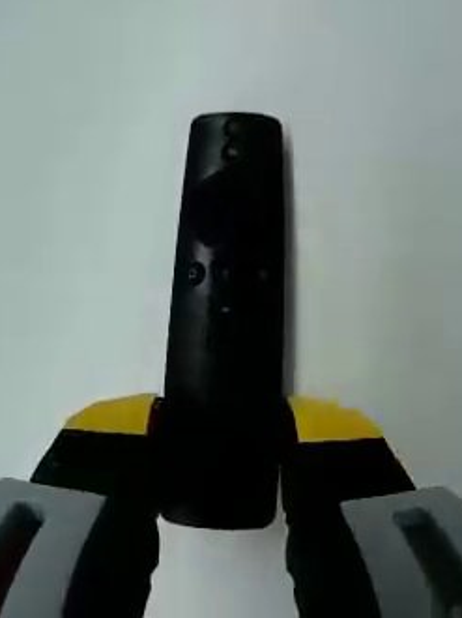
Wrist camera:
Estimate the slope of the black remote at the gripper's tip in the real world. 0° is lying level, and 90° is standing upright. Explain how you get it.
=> Ends: lower (218, 528); upper (238, 114)
Axis, upper to lower (right, down, forward): (-0.04, 0.98, -0.18)
Up: (-0.11, -0.13, -0.98)
Result: 3 degrees
